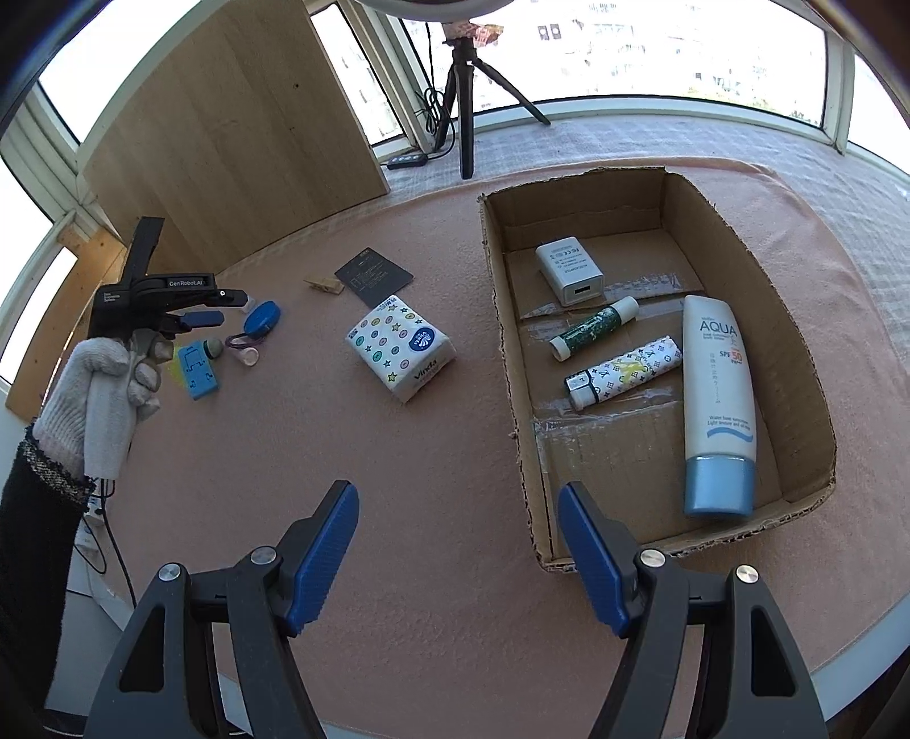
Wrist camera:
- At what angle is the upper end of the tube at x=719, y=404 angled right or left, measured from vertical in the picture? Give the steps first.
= Ends: upper x=705, y=292; lower x=716, y=516
Result: 3° left
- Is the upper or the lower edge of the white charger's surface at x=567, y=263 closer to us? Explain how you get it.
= Normal (right, down, forward): [-0.28, -0.47, -0.84]
Result: lower
